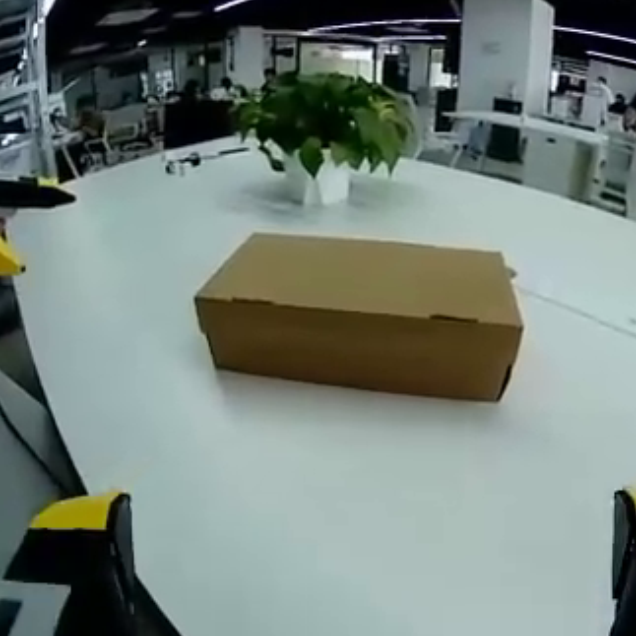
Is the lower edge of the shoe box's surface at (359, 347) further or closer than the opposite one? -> further
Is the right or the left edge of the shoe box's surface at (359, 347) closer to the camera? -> the right edge
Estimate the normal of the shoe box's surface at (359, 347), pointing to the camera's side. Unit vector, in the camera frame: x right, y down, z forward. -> [-0.25, 0.58, -0.78]
